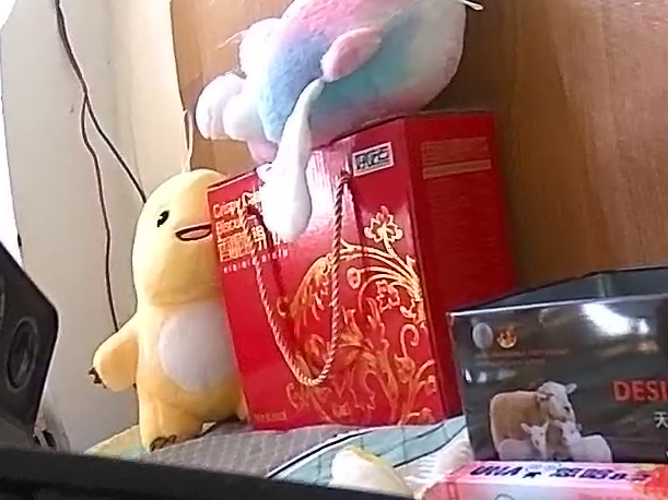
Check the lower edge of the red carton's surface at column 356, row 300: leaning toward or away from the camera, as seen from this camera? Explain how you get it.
Normal (right, down, forward): x=-0.70, y=0.14, z=-0.70
Result: away from the camera
